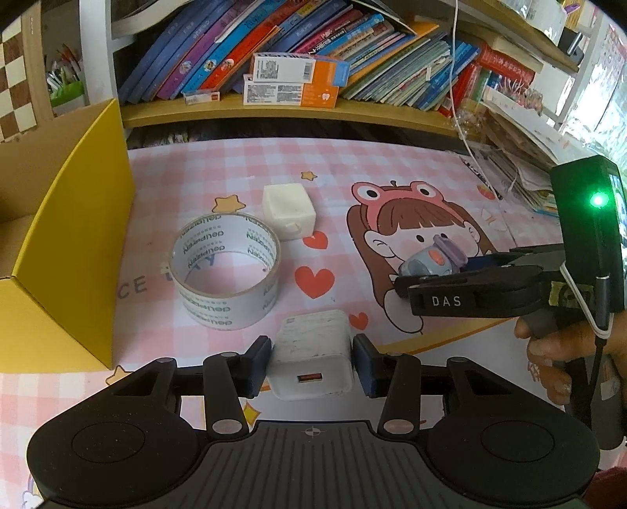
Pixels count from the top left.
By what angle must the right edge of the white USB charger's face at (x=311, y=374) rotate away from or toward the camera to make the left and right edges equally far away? turn it 4 deg away from the camera
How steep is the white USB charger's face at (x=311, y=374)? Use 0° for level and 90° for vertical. 53 deg
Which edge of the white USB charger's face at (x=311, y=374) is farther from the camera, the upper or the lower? lower
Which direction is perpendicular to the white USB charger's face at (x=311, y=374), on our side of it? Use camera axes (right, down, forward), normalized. x=-0.05, y=0.17, z=-0.98
